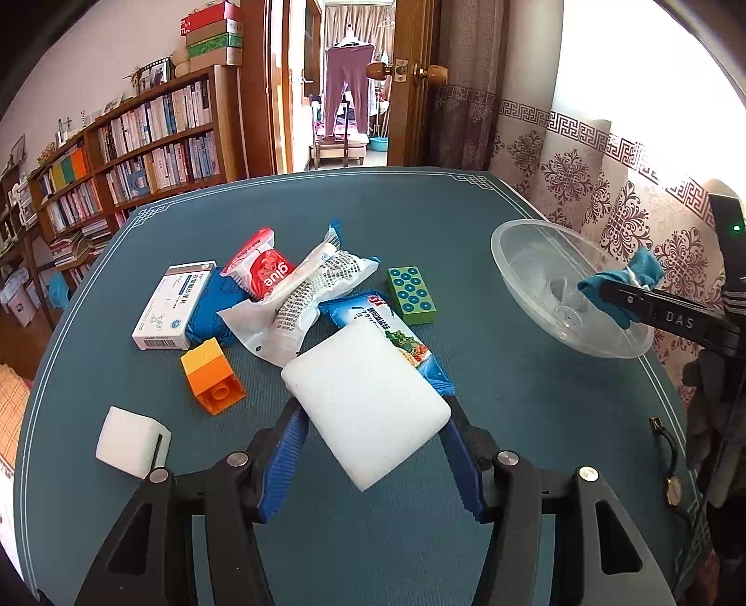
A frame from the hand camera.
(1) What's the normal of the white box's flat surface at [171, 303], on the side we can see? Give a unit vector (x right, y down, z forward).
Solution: [0.05, -0.71, -0.71]
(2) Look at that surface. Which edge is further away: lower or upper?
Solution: Upper
